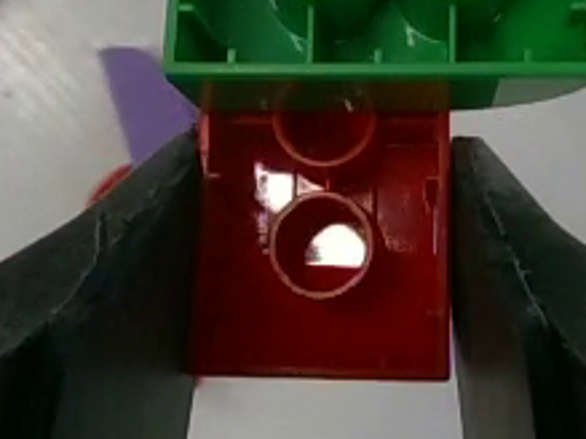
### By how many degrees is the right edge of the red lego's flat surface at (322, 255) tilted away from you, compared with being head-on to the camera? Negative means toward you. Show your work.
Normal (right, down, forward): (-0.14, -0.17, -0.98)
Result: -7

